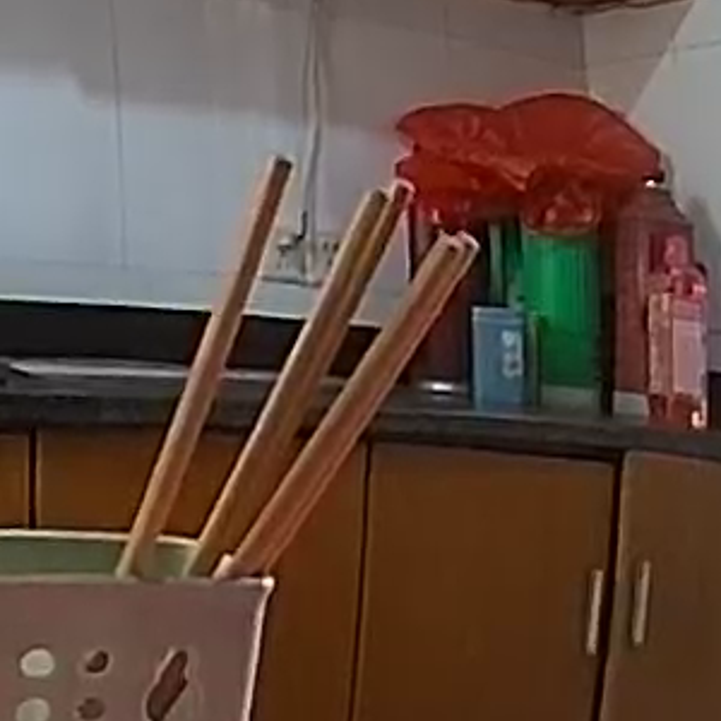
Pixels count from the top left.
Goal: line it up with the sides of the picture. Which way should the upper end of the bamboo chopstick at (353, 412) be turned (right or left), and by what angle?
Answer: Turn it left by 33 degrees
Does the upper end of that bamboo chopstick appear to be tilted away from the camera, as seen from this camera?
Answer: No
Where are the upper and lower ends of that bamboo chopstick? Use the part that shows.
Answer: (464, 237) and (236, 586)
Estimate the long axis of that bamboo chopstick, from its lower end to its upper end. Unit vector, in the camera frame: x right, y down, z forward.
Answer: (0.56, -0.82, -0.15)
